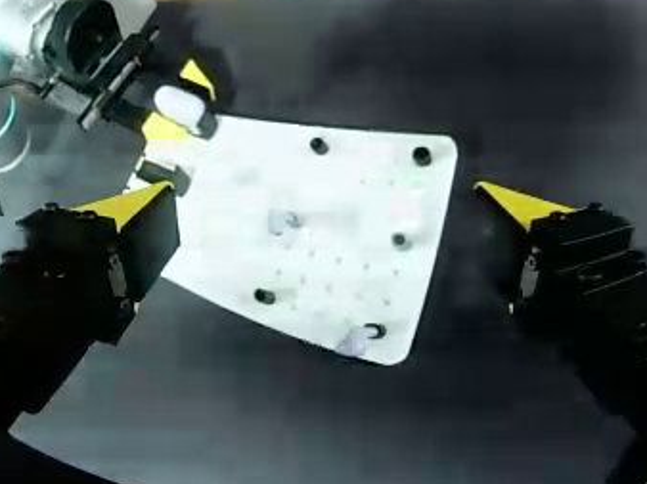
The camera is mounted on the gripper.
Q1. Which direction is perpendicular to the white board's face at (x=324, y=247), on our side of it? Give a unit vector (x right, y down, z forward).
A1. (-0.39, -0.25, -0.89)

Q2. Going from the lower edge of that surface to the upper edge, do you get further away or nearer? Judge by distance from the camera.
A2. Further away.

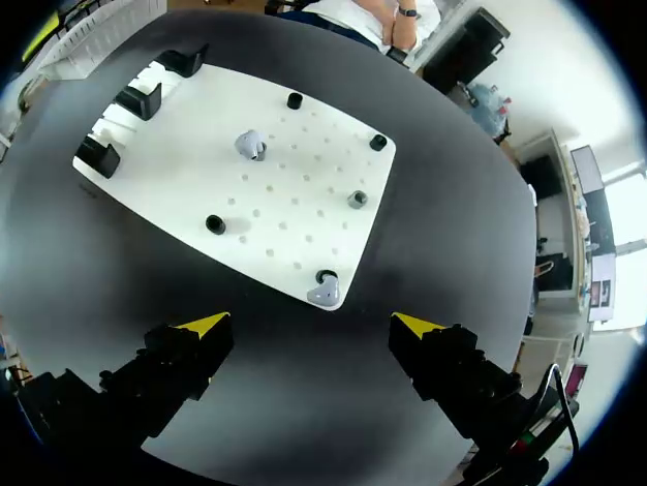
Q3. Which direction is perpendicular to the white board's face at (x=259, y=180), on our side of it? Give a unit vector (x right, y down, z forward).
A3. (0.28, -0.13, -0.95)

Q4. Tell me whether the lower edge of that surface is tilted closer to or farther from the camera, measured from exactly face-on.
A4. Closer to the camera.

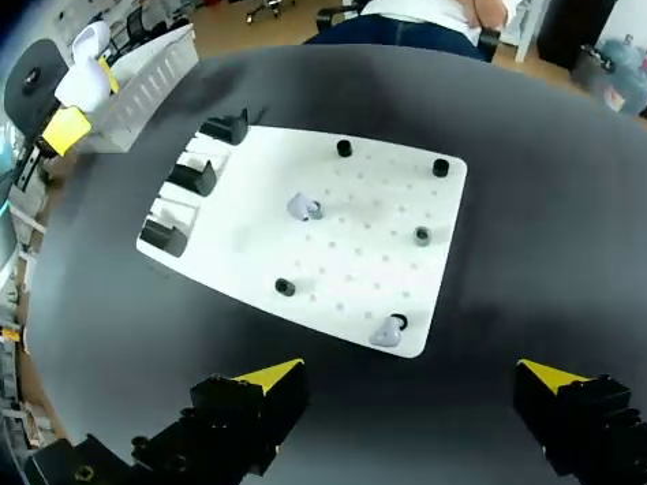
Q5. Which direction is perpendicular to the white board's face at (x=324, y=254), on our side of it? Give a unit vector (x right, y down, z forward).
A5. (-0.25, -0.37, -0.89)

